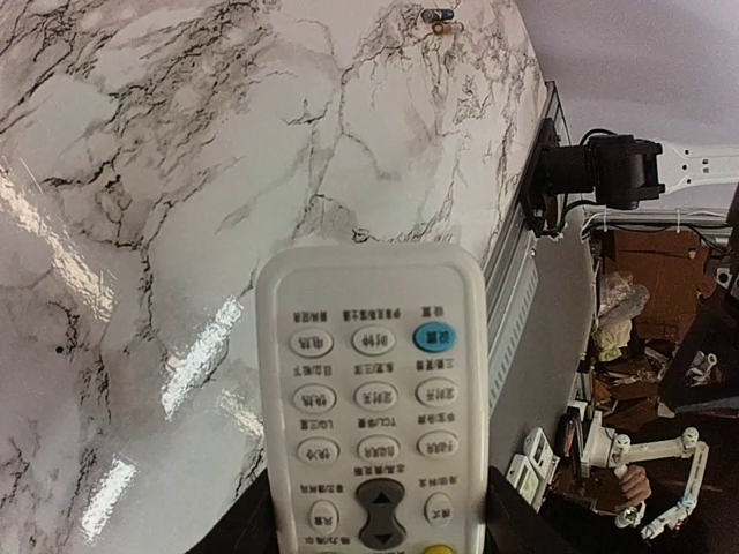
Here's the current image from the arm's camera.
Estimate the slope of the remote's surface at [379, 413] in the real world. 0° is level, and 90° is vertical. 45 deg
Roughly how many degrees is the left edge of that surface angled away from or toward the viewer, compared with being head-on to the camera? Toward by 5 deg
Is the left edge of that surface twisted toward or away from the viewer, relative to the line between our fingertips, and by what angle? Toward by 6 deg
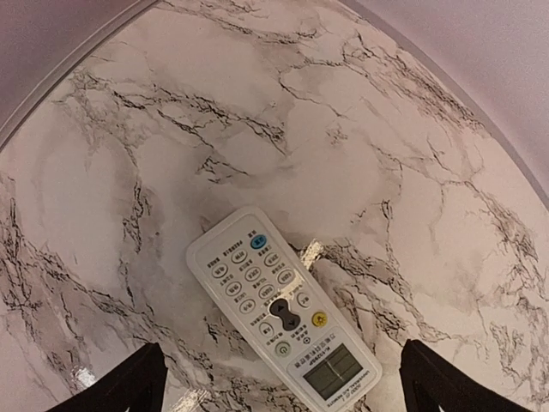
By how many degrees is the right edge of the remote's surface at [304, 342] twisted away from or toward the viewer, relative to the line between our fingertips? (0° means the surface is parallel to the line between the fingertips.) Away by 11 deg
